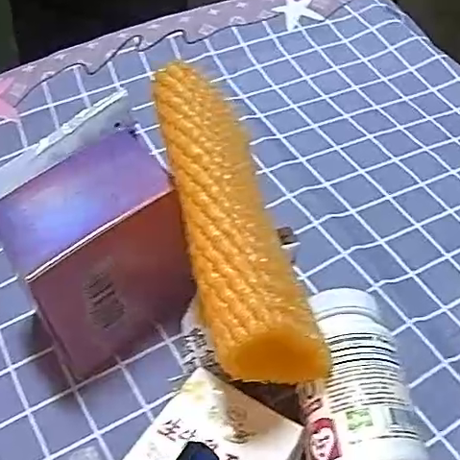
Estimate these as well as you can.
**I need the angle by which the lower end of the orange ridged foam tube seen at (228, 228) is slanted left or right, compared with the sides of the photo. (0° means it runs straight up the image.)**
16° right

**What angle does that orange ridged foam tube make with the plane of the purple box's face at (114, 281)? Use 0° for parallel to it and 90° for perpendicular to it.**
63°

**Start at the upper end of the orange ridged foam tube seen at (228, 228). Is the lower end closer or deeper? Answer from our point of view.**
Closer

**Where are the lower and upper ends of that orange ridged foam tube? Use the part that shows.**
(280, 394) and (186, 59)

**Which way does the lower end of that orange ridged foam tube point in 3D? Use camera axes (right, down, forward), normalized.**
x=0.24, y=0.80, z=-0.55

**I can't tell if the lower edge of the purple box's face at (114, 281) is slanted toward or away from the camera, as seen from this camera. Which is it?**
Away from the camera

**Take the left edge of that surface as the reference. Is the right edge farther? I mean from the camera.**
Yep

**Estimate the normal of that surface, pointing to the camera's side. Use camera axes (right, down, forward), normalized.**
x=0.61, y=0.53, z=-0.59

